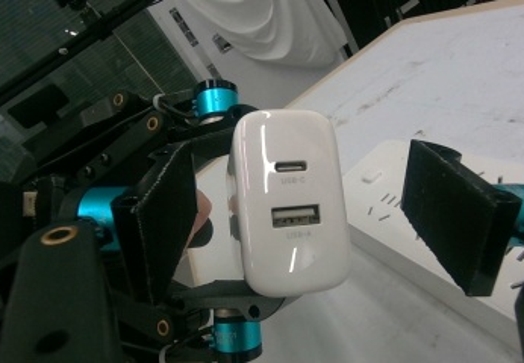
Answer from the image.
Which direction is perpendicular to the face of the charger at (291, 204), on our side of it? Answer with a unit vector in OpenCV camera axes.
(0.09, -0.16, -0.98)
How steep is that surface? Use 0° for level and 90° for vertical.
61°.
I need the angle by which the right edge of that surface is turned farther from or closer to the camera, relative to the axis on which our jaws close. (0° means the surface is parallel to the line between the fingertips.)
7° farther from the camera.
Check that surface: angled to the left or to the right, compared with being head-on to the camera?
To the right.
